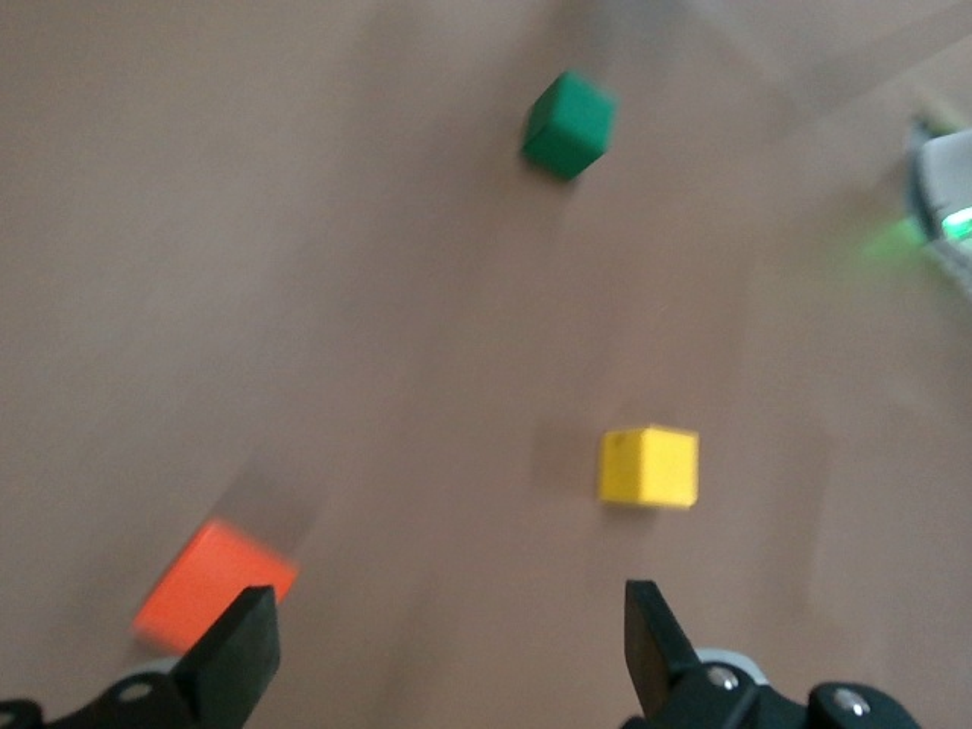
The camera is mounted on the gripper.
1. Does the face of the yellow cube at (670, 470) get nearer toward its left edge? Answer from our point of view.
Yes
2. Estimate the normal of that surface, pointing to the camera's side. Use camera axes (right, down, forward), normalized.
x=0.45, y=-0.17, z=-0.88
